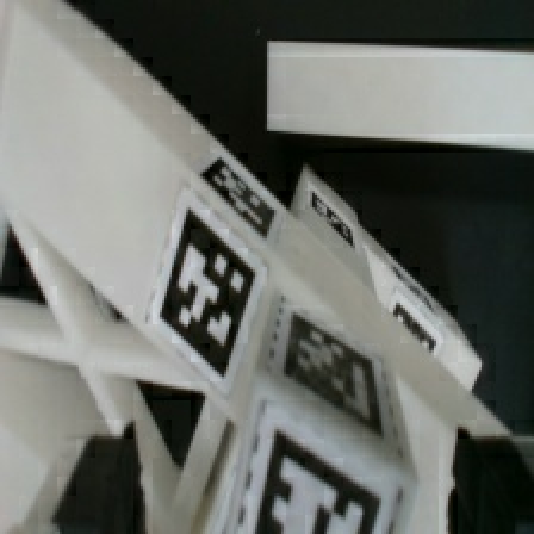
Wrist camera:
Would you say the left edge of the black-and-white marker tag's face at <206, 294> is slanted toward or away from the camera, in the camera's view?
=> away from the camera
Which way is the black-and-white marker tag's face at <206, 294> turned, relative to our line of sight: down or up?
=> down
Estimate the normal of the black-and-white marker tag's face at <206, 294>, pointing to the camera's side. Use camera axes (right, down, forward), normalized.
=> [-0.14, 0.26, -0.95]
